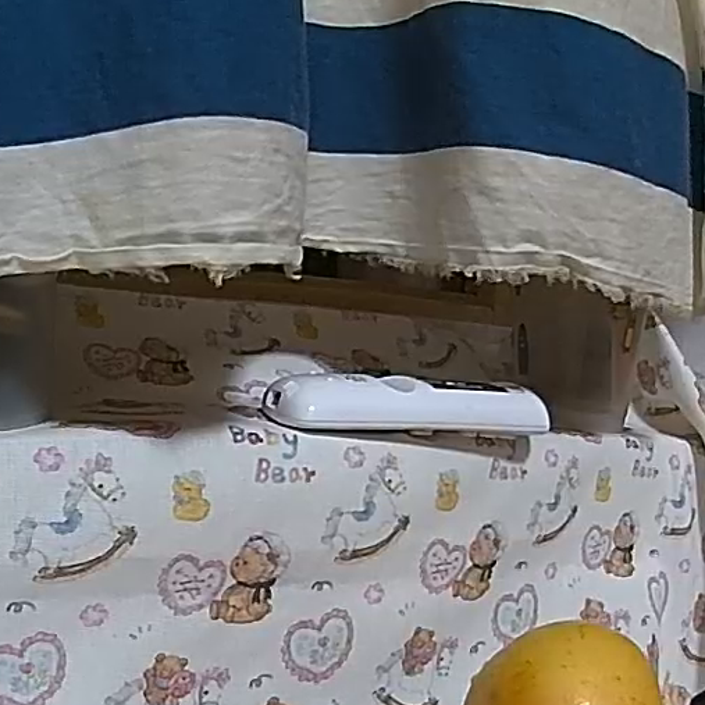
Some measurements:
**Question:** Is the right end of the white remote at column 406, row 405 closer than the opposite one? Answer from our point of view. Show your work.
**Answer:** Ends: right column 550, row 413; left column 260, row 401
Axis, left to right (right, down, forward): (0.90, 0.02, 0.44)
Result: No

